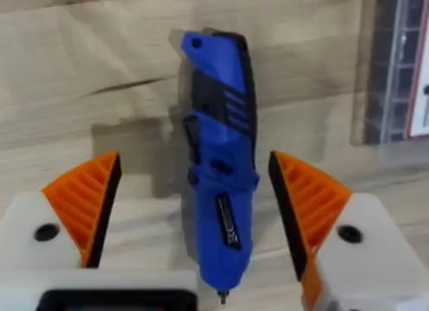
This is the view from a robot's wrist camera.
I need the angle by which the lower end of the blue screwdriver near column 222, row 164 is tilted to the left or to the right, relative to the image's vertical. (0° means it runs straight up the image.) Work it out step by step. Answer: Ends: lower column 223, row 303; upper column 221, row 30
Result: 0 degrees
